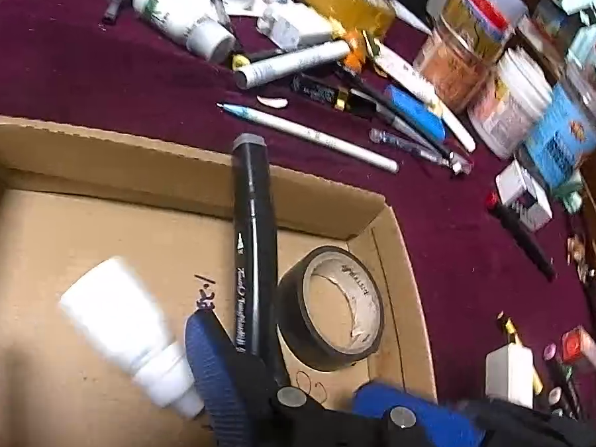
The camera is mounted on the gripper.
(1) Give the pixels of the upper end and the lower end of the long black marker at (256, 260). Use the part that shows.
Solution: (245, 133) and (256, 386)
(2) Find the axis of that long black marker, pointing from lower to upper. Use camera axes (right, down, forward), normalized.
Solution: x=-0.10, y=-0.96, z=0.26
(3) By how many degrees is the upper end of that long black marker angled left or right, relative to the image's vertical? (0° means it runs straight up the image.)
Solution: 3° left
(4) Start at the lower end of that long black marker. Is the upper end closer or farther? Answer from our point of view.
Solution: Farther
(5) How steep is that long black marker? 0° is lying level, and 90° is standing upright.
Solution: 16°
